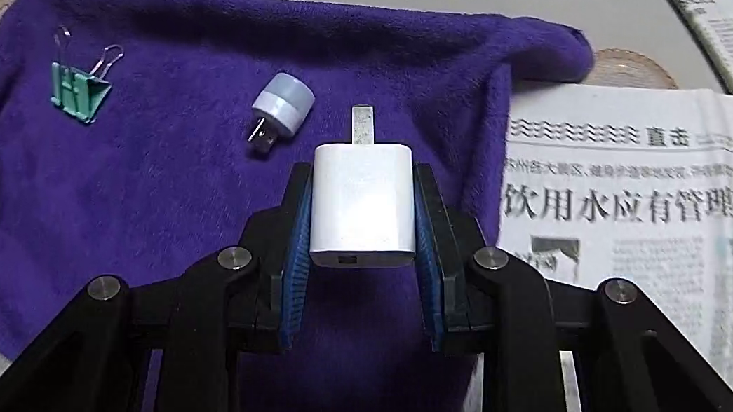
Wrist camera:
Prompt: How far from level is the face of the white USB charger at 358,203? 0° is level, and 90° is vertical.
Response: 7 degrees

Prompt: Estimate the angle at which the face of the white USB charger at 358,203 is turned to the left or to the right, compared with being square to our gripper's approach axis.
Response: 4 degrees left

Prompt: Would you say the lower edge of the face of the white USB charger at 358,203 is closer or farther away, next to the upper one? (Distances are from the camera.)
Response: Closer

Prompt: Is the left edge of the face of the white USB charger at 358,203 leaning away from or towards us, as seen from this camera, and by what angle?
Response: 3 degrees away

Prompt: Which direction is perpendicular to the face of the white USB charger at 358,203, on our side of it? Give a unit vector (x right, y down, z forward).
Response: x=-0.03, y=-0.21, z=-0.98

